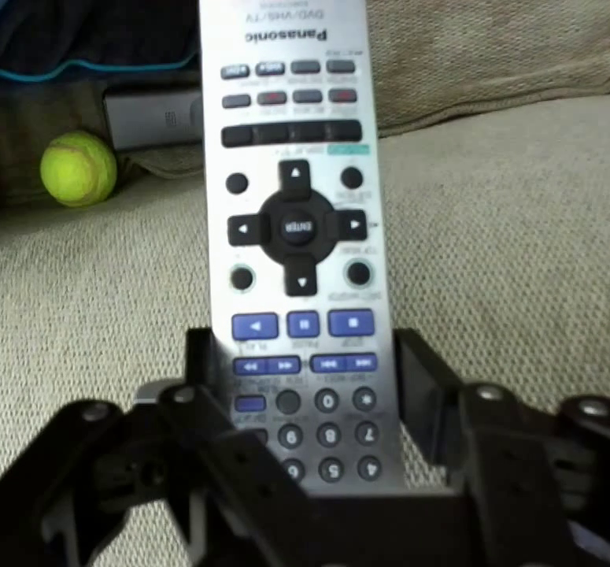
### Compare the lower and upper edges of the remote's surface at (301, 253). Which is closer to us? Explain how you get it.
Normal (right, down, forward): (0.12, -0.11, -0.99)
Result: The lower edge

